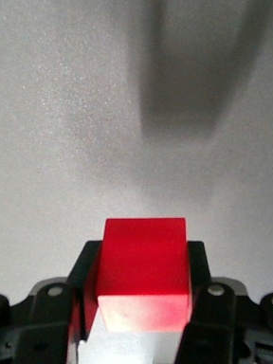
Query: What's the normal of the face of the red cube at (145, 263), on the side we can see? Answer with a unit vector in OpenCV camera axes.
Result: [-0.03, -0.67, -0.74]
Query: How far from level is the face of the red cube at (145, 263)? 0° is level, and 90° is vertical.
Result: 86 deg.
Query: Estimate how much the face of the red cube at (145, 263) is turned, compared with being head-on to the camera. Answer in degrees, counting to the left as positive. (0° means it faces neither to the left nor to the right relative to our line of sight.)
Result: 1
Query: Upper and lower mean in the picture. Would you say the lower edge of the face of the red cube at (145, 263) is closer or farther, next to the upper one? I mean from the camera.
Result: Closer.
